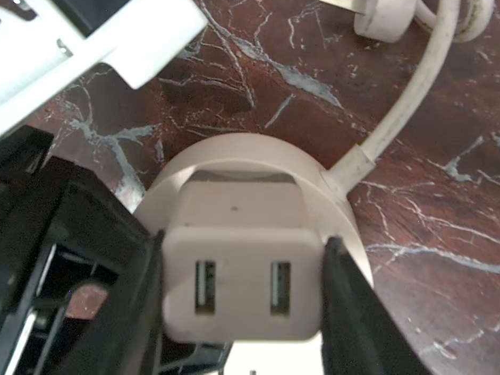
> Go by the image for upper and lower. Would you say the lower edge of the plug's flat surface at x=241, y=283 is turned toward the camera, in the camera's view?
No
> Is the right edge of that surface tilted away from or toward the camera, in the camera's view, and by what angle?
1° toward
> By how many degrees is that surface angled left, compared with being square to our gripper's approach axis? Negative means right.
2
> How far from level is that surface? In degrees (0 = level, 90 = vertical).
15°
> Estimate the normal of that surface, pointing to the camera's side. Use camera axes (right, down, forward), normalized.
x=0.00, y=0.24, z=-0.97
